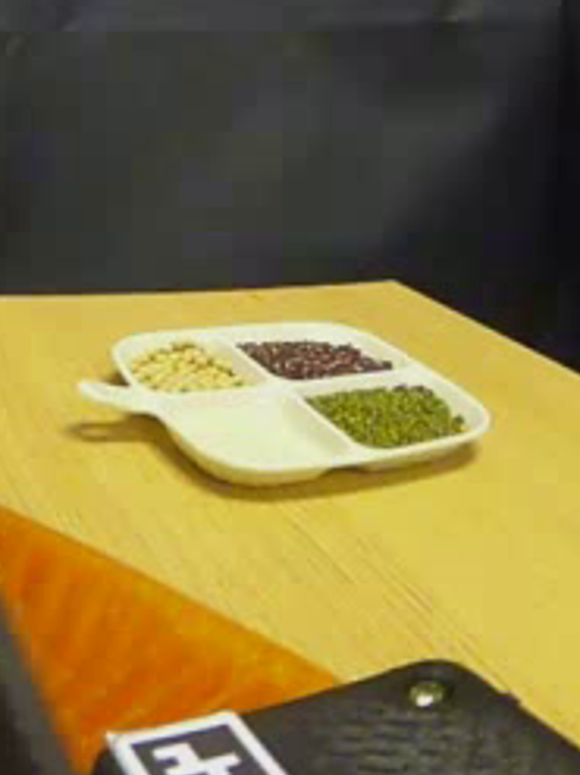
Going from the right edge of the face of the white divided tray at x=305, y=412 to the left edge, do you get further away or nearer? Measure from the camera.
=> Nearer
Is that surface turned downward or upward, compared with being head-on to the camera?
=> Up
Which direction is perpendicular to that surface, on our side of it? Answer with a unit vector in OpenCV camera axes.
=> x=0.17, y=-0.90, z=-0.41
